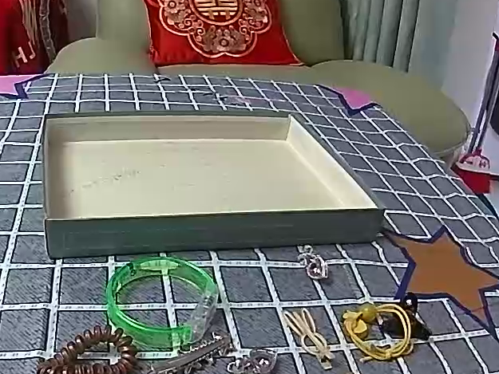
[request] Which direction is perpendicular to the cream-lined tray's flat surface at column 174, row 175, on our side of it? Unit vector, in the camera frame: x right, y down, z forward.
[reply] (0.18, -0.86, -0.48)
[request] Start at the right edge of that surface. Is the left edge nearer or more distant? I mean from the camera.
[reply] nearer
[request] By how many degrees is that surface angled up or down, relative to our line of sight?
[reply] up by 61°
